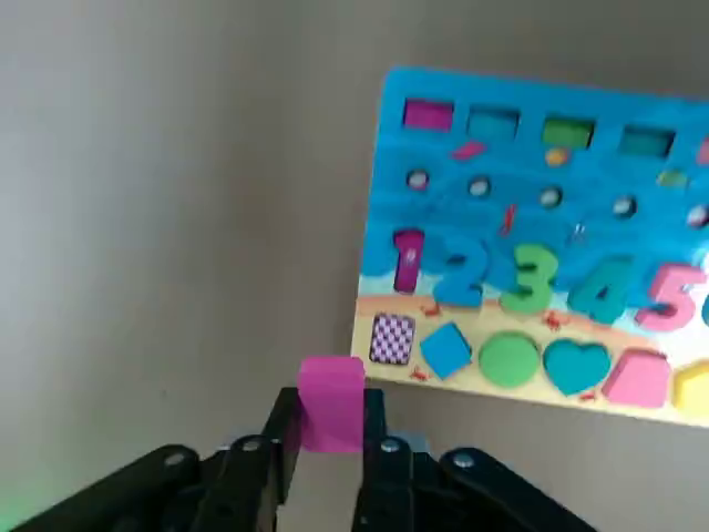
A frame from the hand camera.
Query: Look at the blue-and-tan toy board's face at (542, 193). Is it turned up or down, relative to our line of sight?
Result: down
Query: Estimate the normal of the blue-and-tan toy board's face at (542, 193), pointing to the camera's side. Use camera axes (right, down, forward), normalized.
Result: [-0.09, 0.29, -0.95]
